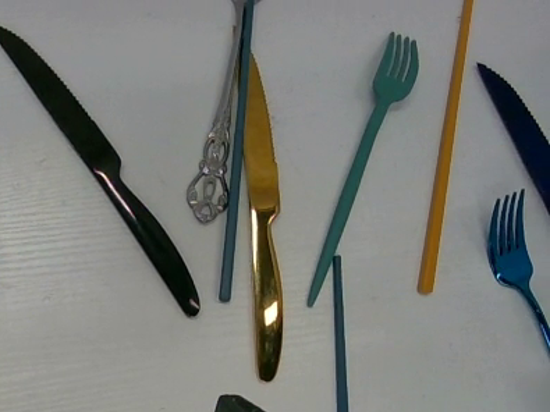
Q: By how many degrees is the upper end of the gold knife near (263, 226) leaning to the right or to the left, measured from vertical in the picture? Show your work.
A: Ends: upper (254, 57); lower (270, 380)
Result: To the left by 3 degrees
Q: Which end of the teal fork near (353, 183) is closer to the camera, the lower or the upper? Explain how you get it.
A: Ends: upper (409, 36); lower (306, 305)
Axis, lower to upper (right, down, forward): [0.31, -0.90, 0.30]
Result: The lower end
